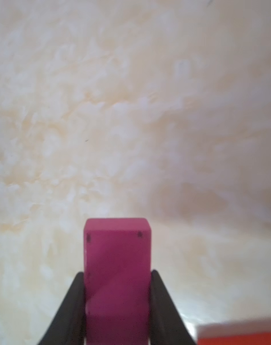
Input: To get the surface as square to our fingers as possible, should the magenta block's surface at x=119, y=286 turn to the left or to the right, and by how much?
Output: turn it 2 deg left
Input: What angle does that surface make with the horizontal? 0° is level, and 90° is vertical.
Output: 25 deg
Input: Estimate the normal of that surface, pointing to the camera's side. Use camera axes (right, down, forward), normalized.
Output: [0.15, 0.06, -0.99]
